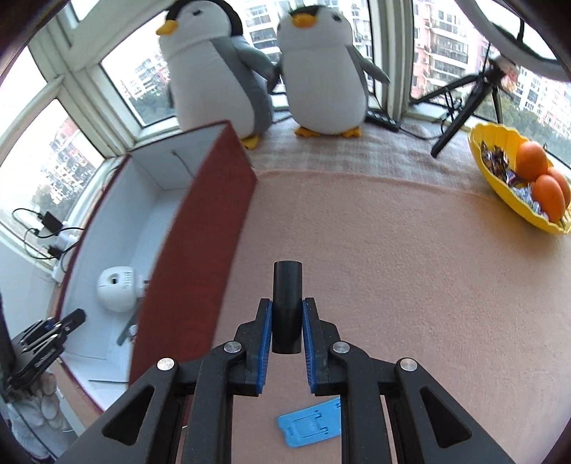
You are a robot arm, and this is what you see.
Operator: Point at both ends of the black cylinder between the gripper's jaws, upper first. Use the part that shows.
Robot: (x=287, y=261) and (x=287, y=354)
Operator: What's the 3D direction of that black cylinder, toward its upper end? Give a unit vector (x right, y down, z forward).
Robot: x=0.00, y=-0.96, z=0.28
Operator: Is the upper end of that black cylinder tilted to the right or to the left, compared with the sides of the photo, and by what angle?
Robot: 0°
